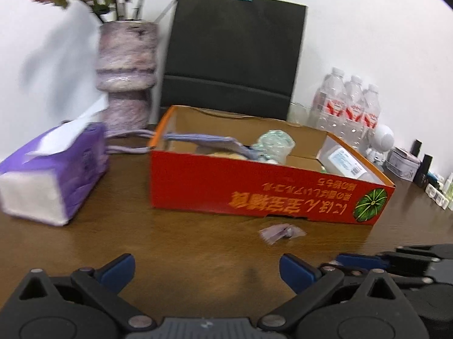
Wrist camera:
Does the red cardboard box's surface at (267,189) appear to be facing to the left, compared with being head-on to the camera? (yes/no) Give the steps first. Normal (right, down, forward): (0.09, 0.49, -0.87)
Result: No
